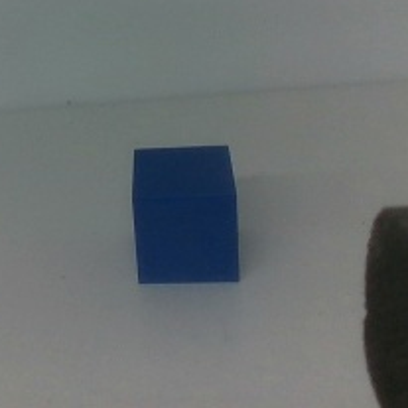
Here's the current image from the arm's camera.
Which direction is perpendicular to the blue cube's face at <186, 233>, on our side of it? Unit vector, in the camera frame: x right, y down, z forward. [0.08, 0.54, -0.84]
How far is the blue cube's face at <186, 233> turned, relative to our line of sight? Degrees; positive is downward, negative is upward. 35
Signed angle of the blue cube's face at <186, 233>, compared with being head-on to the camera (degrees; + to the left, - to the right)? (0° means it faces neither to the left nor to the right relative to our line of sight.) -4
